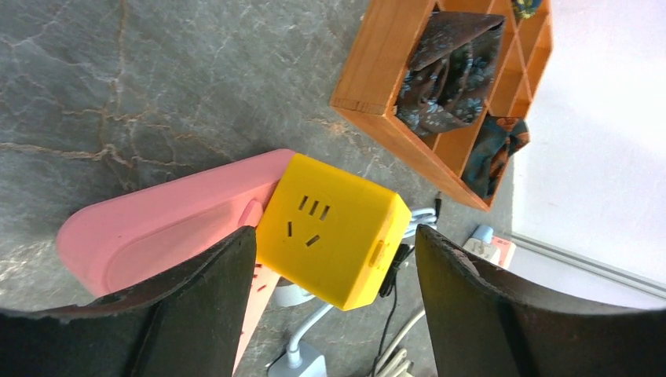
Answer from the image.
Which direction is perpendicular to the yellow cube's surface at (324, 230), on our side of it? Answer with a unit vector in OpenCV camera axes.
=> [-0.31, -0.24, -0.92]
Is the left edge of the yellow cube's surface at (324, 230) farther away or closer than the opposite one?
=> Farther away
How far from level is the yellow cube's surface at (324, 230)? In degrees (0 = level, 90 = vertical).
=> 75°
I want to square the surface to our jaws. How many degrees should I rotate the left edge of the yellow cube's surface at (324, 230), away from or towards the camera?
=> Turn it towards the camera by 17°
